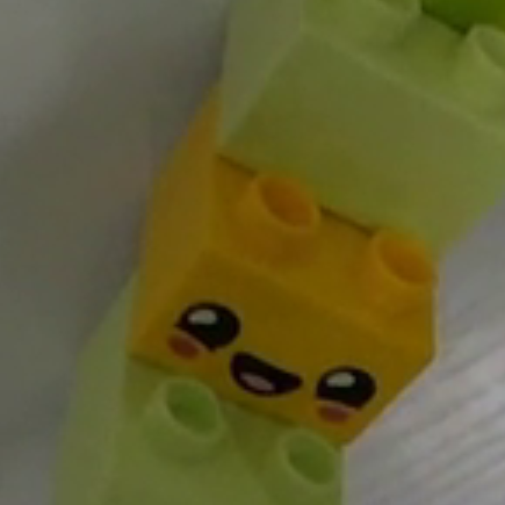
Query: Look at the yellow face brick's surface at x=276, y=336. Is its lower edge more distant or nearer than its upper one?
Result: more distant
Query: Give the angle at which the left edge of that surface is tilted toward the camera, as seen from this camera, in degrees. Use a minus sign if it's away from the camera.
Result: 1
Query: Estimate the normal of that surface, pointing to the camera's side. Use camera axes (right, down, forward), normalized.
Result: [0.01, 0.57, -0.82]
